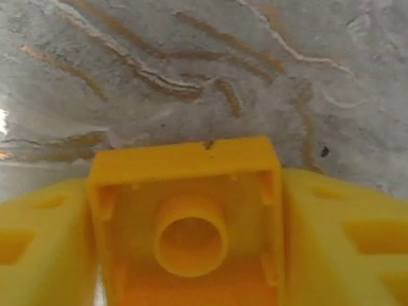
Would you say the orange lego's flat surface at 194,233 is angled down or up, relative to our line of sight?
Down.

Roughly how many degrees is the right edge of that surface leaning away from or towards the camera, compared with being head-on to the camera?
Away by 3 degrees.

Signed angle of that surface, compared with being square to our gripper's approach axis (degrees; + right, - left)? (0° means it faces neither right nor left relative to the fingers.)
1

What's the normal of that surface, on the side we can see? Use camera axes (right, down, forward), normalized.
[0.06, 0.45, -0.89]

